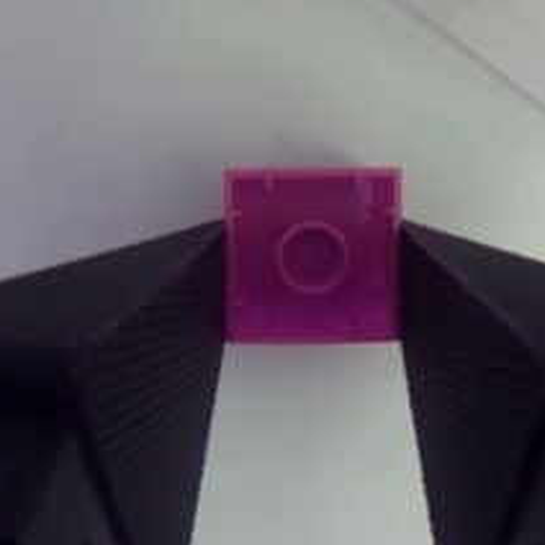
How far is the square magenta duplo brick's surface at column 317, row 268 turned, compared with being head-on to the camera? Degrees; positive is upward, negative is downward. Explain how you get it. Normal (right, down, forward): x=-0.08, y=0.14, z=-0.99
Result: -8
